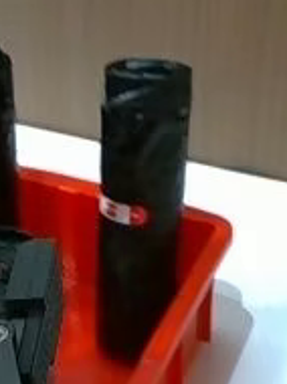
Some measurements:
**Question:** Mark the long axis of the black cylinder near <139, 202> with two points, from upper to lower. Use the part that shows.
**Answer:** <144, 58> and <134, 357>

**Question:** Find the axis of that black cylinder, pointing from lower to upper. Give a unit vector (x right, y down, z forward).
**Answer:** (0.03, -0.90, -0.44)

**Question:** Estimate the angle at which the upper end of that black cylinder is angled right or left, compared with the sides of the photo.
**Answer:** 2 deg right

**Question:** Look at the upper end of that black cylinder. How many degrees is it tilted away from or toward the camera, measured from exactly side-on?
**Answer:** 28 deg toward

